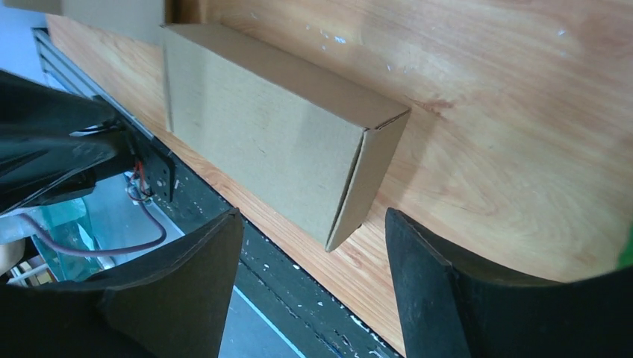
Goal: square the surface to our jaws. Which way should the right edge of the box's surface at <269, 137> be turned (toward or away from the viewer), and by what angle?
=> Turn it 37° away from the viewer.
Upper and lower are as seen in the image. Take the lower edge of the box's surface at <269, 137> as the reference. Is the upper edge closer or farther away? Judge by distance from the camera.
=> Closer.
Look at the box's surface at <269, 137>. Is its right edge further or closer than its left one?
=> Closer.
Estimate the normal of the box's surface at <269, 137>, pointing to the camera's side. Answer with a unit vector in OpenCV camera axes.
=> [-0.60, 0.37, -0.71]
